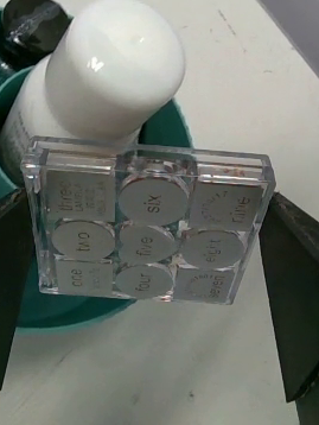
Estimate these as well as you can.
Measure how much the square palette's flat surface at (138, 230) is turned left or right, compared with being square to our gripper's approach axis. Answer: 2° left
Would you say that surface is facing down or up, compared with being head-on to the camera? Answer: down
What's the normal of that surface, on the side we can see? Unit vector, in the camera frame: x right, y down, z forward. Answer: x=-0.04, y=0.70, z=-0.72
